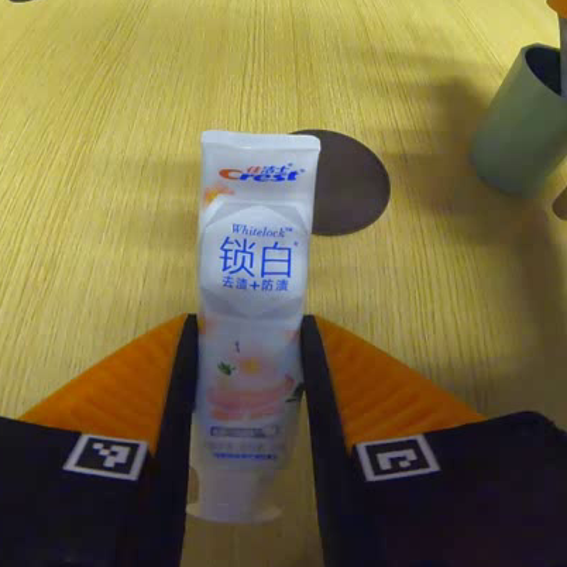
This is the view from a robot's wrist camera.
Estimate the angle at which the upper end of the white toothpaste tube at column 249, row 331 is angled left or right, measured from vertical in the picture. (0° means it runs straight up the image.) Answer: 4 degrees right
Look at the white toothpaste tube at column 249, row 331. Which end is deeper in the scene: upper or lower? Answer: the lower end
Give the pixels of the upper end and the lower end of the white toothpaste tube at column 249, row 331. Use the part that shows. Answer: column 262, row 133 and column 234, row 522
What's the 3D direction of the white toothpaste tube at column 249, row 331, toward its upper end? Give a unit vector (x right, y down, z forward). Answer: (0.05, -0.99, -0.12)
